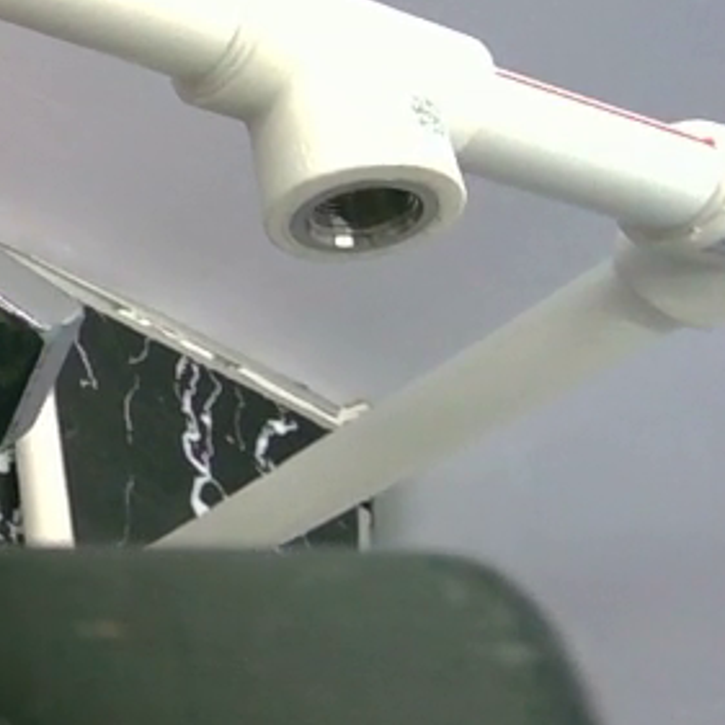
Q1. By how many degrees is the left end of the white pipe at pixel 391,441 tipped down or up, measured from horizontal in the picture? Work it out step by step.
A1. Ends: left 173,568; right 645,294
Result: Down by 30°.

